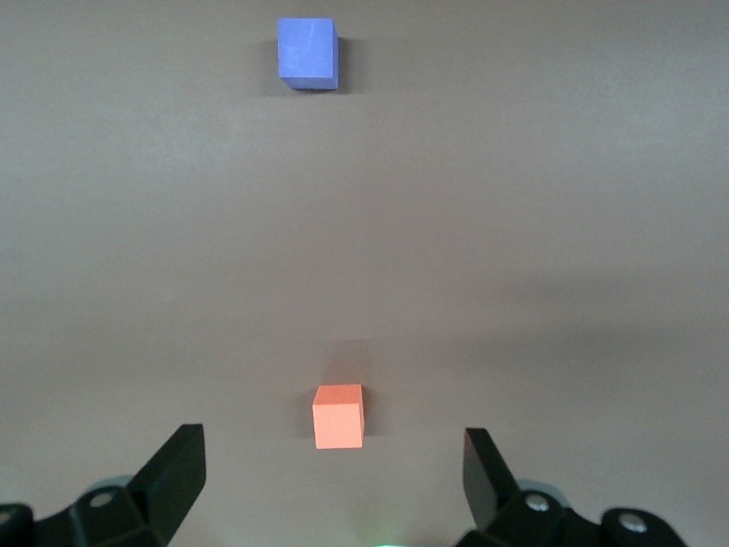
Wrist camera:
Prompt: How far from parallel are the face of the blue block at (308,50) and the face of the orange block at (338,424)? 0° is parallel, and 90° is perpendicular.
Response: 6 degrees.

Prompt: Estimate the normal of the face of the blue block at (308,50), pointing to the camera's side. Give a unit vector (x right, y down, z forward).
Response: (-0.01, 0.27, -0.96)

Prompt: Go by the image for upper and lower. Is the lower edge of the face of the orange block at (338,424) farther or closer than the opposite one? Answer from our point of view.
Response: Farther.

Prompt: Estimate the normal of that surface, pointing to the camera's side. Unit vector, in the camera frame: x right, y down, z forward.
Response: (-0.02, 0.18, -0.98)

